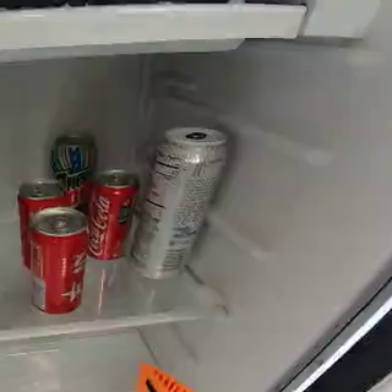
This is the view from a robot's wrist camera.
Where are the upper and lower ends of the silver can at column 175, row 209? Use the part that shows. column 204, row 128 and column 150, row 277
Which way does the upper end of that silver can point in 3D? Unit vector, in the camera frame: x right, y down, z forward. (0.27, -0.90, -0.35)
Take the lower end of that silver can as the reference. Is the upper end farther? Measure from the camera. no
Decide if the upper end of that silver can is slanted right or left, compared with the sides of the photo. right
